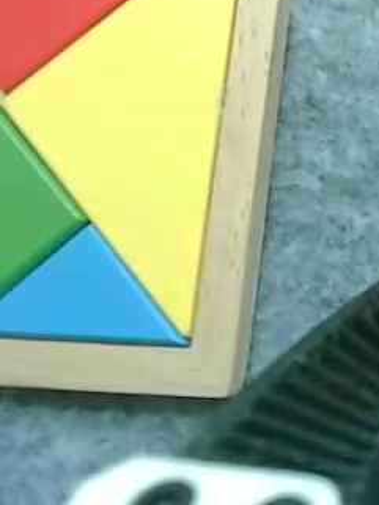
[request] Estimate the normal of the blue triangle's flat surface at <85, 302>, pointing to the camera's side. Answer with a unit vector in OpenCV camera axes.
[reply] x=-0.42, y=-0.03, z=-0.91
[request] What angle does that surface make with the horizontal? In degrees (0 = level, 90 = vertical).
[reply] 1°.
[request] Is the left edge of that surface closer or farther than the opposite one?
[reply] Farther.
